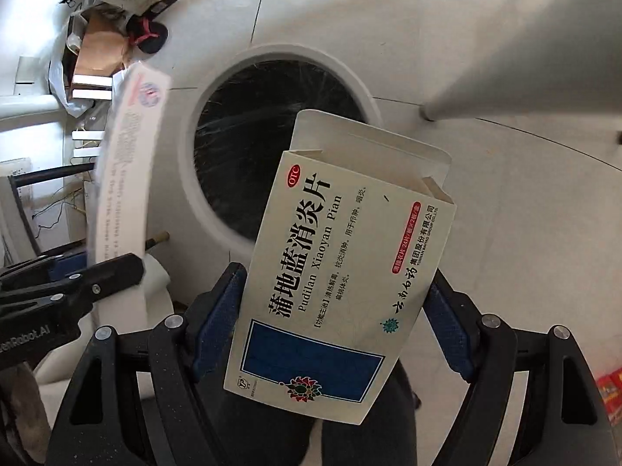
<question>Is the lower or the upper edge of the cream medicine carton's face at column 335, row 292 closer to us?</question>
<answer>The upper edge</answer>
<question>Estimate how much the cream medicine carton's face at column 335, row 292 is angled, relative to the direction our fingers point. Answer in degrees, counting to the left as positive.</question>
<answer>-1</answer>
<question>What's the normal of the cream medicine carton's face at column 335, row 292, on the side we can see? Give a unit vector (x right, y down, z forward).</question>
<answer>[-0.06, 0.15, -0.99]</answer>
